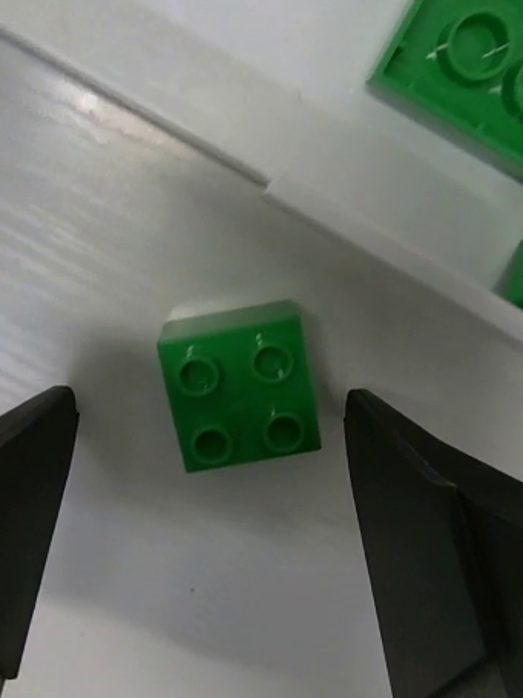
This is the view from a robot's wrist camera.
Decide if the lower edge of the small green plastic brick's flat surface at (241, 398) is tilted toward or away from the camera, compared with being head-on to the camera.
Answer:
Away
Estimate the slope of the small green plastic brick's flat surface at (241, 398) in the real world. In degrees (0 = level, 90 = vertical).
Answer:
4 deg
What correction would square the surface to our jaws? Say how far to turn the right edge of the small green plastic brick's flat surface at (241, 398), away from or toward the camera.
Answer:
Turn it toward the camera by 2 deg
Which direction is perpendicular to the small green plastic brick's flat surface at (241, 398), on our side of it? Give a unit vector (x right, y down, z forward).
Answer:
x=0.08, y=0.22, z=-0.97
